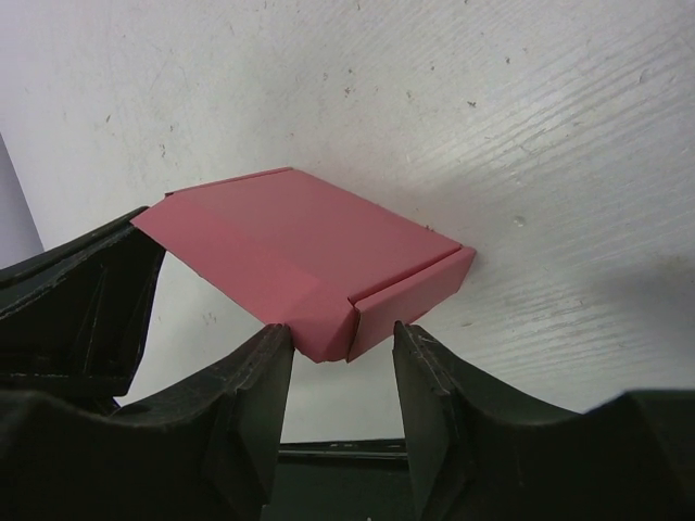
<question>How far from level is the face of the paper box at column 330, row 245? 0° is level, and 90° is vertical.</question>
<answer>87 degrees.</answer>
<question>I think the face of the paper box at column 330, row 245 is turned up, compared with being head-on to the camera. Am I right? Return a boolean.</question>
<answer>True</answer>
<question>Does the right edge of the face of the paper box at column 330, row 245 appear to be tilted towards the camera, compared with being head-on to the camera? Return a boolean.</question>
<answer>False</answer>
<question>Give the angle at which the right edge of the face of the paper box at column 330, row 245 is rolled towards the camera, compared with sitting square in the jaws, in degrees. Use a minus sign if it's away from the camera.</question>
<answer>-8</answer>
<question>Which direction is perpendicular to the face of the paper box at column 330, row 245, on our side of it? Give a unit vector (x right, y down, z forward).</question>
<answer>x=0.14, y=-0.87, z=-0.46</answer>
